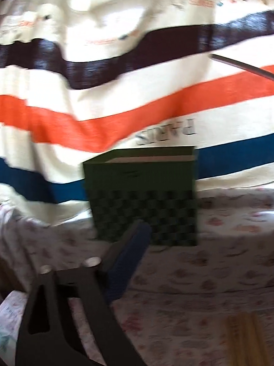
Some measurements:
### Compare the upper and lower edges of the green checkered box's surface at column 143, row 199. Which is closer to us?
The upper edge.

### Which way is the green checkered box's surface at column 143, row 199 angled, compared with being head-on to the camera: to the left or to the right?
To the left.

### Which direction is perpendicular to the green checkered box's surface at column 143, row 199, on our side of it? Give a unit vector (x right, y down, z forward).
(-0.30, 0.32, -0.90)

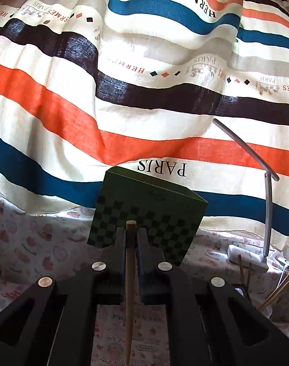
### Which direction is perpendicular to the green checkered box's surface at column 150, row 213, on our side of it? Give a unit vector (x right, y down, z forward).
(0.05, 0.17, -0.99)

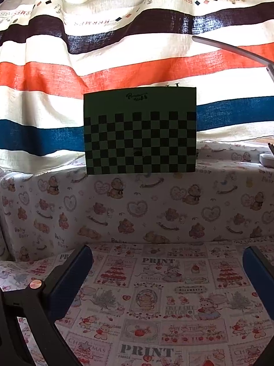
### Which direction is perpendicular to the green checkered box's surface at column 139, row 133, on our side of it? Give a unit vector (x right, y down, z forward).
(-0.12, 0.29, -0.95)

